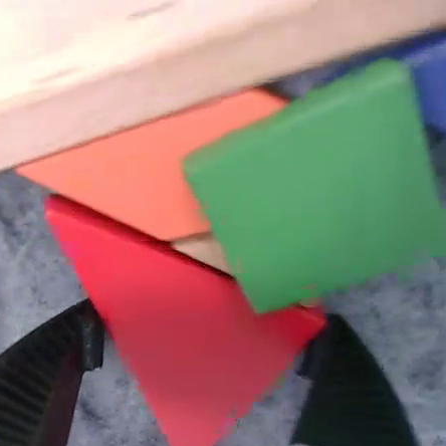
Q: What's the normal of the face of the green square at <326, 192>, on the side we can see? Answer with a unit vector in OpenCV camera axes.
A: x=0.03, y=0.47, z=-0.88
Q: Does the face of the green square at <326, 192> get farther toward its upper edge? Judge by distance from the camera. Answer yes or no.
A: No.
